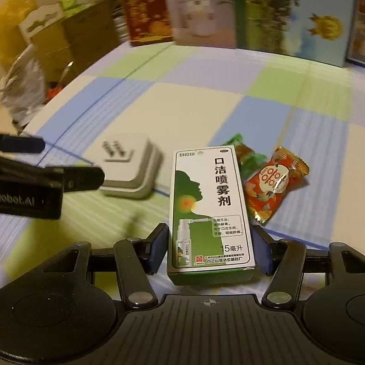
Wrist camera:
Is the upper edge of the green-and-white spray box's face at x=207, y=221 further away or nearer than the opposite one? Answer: further away
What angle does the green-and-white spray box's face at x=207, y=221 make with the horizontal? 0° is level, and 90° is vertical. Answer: 1 deg
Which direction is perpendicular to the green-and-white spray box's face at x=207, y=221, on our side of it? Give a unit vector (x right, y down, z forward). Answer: [-0.18, -0.57, -0.80]
